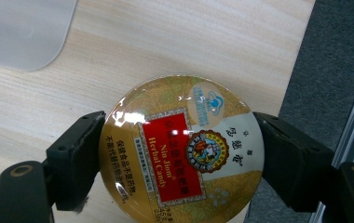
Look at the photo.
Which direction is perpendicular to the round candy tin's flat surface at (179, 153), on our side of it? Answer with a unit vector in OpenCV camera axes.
x=0.09, y=0.06, z=-0.99
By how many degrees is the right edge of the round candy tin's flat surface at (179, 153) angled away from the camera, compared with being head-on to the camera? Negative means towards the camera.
6
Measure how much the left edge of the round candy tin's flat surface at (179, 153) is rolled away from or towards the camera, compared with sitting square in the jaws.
0°
